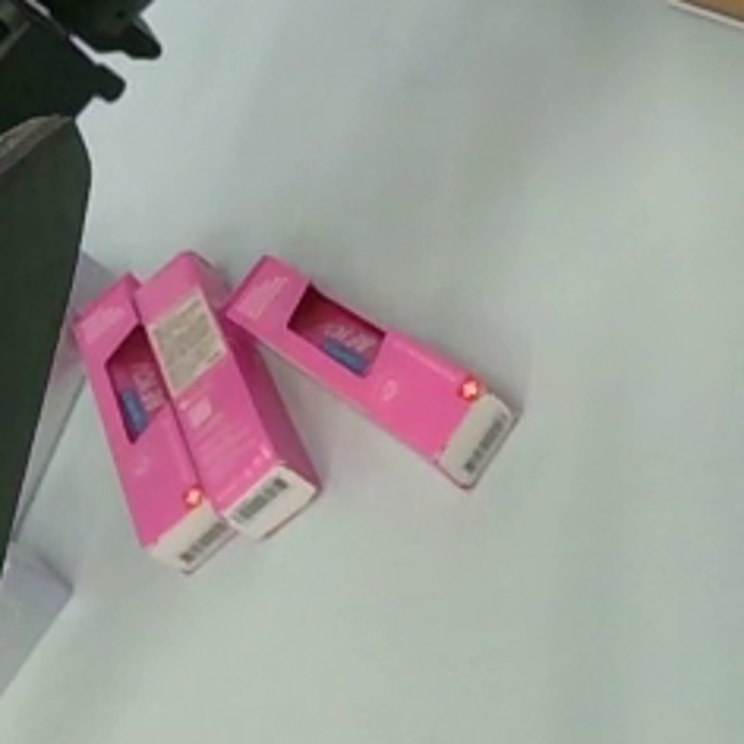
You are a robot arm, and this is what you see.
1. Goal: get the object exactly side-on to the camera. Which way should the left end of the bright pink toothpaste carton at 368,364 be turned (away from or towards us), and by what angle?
Turn it towards us by 46°.
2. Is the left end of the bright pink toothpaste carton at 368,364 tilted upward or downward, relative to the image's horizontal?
Up.
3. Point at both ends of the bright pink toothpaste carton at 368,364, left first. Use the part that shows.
240,283 and 499,447
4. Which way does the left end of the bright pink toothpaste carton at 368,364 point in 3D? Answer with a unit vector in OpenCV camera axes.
(-0.60, -0.37, 0.70)
